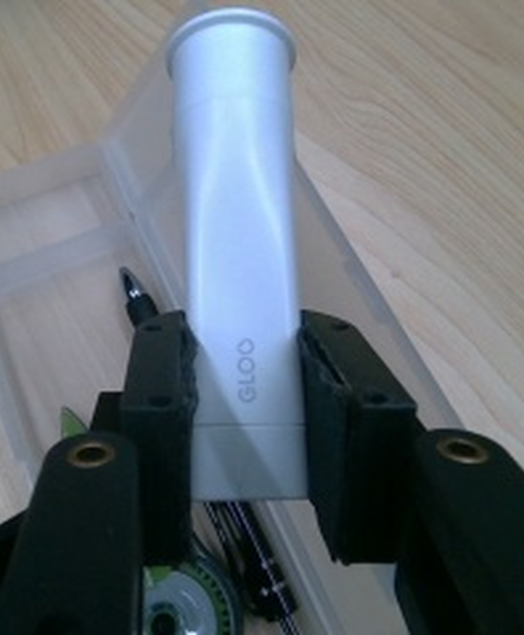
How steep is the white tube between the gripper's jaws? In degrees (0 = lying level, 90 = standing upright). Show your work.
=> Ends: upper [228, 9]; lower [255, 498]
Axis, lower to upper (right, down, forward): x=-0.06, y=-0.98, z=0.18
Up: x=0.11, y=-0.39, z=-0.92
Result: 12 deg.
